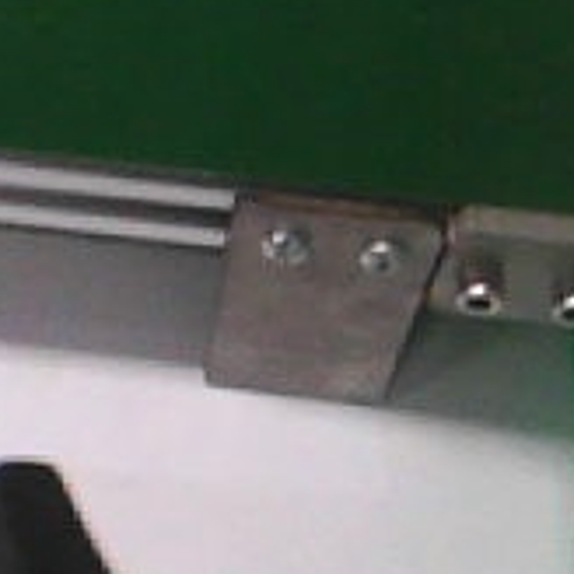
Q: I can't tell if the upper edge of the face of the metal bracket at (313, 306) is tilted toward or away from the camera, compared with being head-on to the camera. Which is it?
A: toward the camera
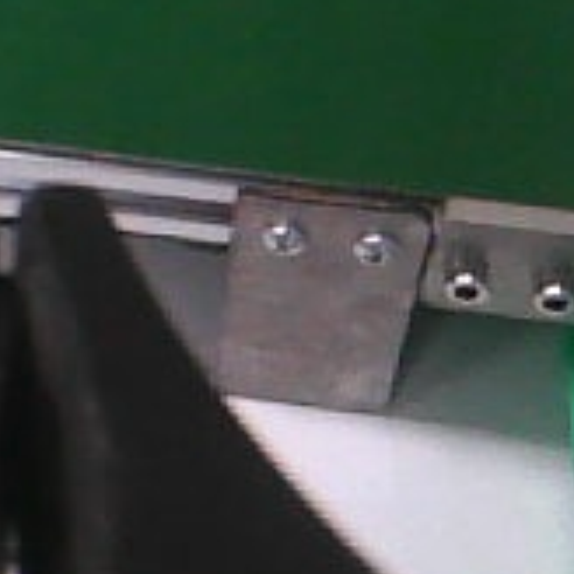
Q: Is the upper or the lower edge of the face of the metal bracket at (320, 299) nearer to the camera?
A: the upper edge
